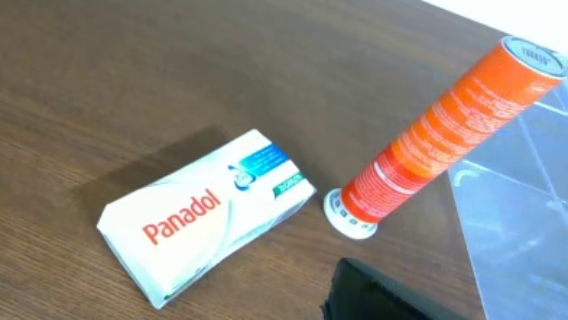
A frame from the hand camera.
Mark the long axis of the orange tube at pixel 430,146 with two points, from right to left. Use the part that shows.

545,48 and 336,227

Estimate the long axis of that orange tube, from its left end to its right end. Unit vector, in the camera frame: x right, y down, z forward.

(0.46, -0.59, -0.66)

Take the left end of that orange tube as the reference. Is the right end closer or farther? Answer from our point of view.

Closer

